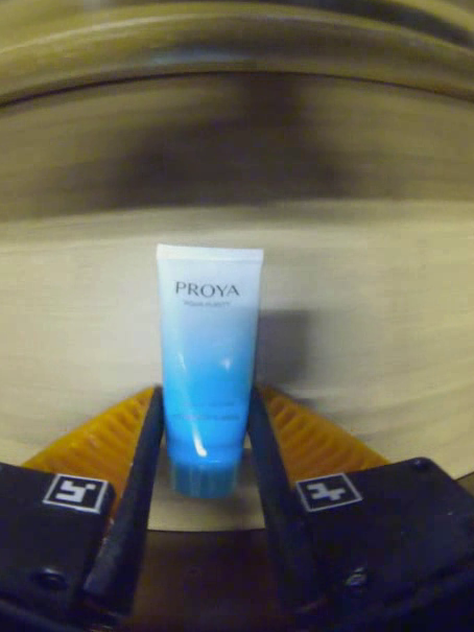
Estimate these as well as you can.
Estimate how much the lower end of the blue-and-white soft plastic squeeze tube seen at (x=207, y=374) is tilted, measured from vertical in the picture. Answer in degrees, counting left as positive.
2
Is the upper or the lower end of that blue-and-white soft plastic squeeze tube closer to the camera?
upper
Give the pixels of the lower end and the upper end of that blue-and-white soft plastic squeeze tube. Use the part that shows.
(x=203, y=498) and (x=210, y=245)
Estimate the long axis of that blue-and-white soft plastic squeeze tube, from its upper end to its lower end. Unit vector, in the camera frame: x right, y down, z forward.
x=-0.04, y=0.97, z=0.24
